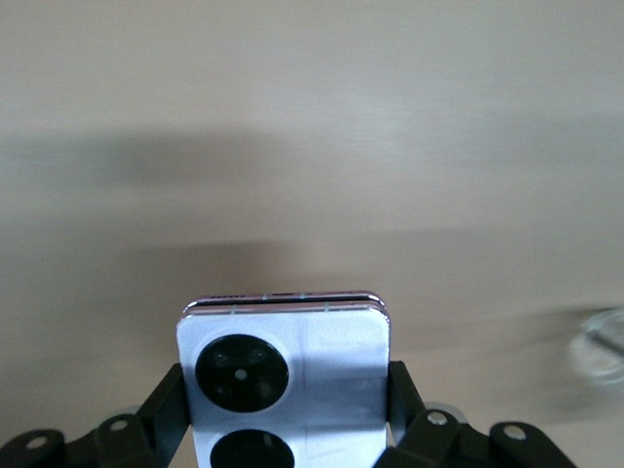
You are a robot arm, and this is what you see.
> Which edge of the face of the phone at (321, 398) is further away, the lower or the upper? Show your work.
Normal (right, down, forward): (0.03, 0.23, -0.97)
Result: The lower edge.
